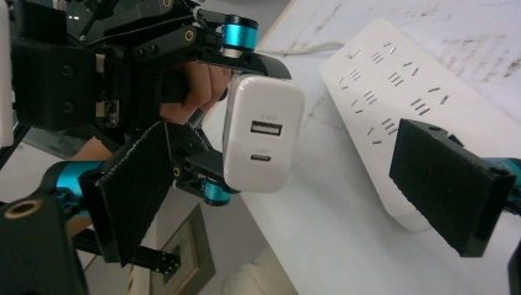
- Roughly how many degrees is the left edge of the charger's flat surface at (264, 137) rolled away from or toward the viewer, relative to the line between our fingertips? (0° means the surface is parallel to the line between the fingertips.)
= 3 degrees toward
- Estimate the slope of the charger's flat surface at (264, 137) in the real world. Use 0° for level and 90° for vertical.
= 72 degrees
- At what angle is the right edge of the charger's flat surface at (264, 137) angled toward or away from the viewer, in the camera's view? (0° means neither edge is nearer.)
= 4 degrees away
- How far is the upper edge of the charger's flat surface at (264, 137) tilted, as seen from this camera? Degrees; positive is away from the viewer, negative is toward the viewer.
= -15
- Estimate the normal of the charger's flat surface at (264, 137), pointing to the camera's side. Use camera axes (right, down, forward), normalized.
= [0.05, 0.30, -0.95]
